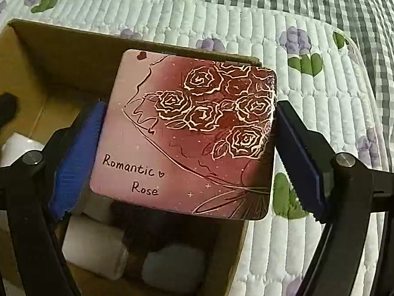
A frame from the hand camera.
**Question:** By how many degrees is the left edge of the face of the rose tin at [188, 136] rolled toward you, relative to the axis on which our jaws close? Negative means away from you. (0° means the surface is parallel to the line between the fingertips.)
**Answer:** -2

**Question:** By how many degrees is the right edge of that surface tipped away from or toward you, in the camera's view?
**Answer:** Toward by 2 degrees.

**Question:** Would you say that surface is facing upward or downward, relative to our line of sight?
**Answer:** Up.

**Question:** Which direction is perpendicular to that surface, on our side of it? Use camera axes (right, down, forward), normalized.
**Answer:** [0.00, -0.19, -0.98]

